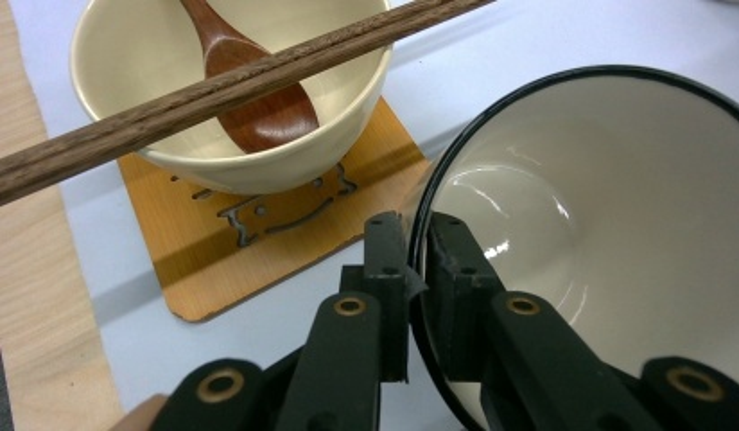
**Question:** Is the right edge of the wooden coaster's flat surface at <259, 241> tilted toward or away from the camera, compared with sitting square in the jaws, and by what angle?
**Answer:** 0°.

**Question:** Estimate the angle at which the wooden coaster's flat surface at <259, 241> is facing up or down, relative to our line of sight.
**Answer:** 19° up.

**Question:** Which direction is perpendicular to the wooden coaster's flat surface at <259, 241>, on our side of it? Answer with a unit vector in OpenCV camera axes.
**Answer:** [-0.02, -0.37, -0.93]

